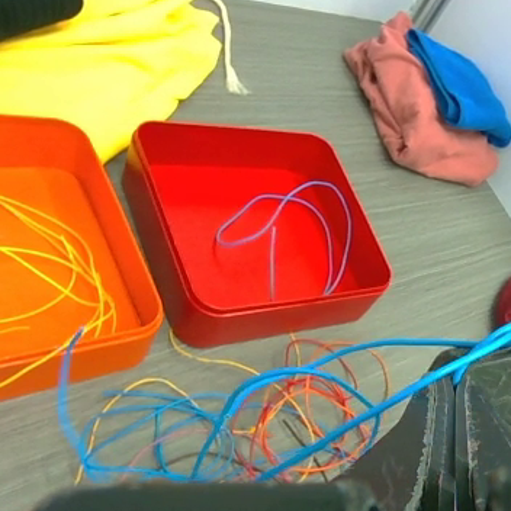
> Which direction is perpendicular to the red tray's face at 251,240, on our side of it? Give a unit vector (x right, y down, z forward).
[0.32, -0.54, -0.78]
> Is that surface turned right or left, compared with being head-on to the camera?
Right.
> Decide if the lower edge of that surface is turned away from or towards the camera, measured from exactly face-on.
Towards.
